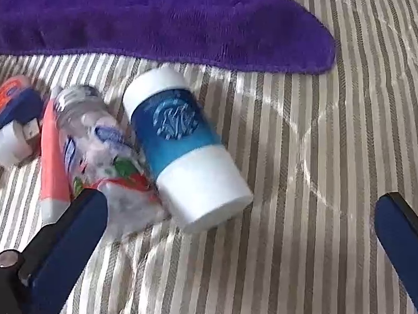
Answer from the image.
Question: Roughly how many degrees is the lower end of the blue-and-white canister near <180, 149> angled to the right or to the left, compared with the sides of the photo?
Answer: 26 degrees right

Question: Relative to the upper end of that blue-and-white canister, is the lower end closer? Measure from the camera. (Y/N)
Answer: Y

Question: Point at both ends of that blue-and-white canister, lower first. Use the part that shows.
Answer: <218, 224> and <145, 72>

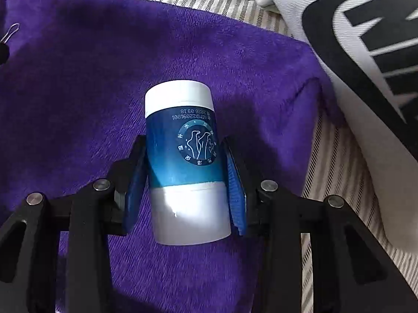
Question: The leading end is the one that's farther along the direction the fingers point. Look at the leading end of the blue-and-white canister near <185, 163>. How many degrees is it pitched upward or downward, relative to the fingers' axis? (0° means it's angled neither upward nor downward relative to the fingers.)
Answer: 46 degrees up

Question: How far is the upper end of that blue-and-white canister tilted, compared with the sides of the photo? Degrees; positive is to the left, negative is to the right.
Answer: 7

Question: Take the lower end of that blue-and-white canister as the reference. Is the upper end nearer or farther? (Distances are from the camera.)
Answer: farther

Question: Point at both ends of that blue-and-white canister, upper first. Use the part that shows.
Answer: <174, 80> and <196, 244>

